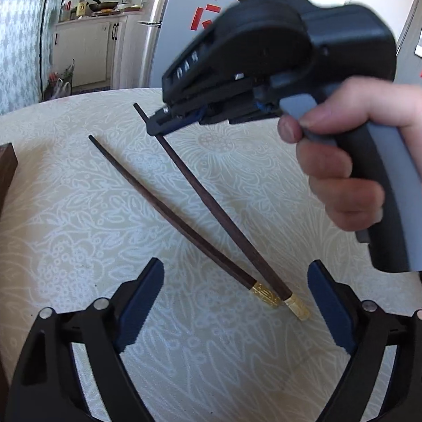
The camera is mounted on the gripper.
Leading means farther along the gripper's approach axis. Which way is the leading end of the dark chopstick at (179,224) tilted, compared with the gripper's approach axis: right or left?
left
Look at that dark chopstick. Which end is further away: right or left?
left
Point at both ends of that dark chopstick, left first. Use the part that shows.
(89,135) and (278,303)
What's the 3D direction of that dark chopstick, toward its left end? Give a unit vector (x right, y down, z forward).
(-0.75, -0.59, 0.30)
